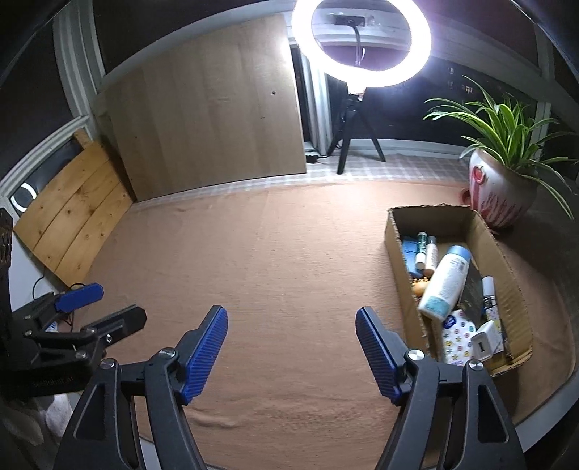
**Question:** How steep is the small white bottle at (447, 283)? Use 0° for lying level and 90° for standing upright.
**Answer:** 4°

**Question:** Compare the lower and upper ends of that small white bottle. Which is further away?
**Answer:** upper

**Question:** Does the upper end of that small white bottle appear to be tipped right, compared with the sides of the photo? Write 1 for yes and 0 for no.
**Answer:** 1

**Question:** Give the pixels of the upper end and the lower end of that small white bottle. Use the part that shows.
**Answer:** (462, 247) and (429, 318)

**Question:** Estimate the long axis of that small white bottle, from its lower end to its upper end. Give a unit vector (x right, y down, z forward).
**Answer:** (0.73, -0.51, 0.45)

